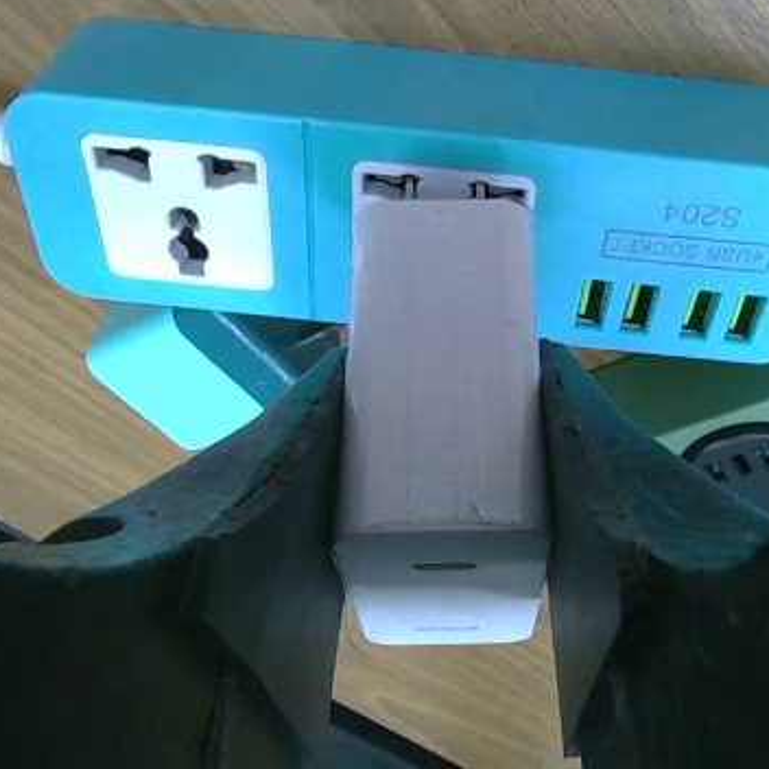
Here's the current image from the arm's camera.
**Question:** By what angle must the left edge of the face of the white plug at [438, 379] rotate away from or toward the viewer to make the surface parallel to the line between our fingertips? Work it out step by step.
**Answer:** Normal (right, down, forward): [-0.09, -0.49, -0.87]
Line between the fingertips: [0.99, 0.00, -0.12]
Result: Turn it away from the viewer by 1°

